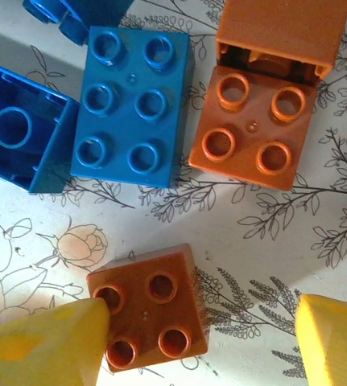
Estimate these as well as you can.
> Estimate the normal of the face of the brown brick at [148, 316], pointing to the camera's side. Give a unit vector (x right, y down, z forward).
[-0.15, -0.01, -0.99]
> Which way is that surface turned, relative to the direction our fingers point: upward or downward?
up
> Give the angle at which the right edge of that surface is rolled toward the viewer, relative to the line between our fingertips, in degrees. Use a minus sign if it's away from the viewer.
4
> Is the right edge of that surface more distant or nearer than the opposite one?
nearer
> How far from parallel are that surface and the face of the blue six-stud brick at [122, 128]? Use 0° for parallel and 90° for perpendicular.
1 deg
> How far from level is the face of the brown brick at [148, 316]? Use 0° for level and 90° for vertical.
1 deg
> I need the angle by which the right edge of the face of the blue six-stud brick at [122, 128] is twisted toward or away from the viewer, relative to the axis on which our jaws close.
toward by 5 deg
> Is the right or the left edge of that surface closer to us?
right
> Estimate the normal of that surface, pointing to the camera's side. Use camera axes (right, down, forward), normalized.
[-0.16, -0.03, -0.99]
